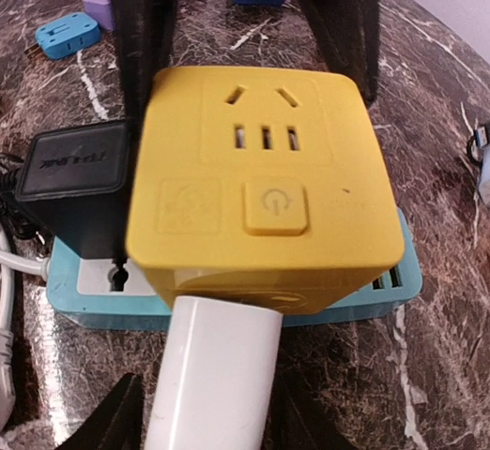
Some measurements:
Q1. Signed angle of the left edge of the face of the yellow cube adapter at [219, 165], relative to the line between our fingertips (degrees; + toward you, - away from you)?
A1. 0

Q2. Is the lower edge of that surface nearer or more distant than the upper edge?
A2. Nearer

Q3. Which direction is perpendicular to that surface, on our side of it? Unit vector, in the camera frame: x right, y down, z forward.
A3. [0.09, -0.41, -0.91]

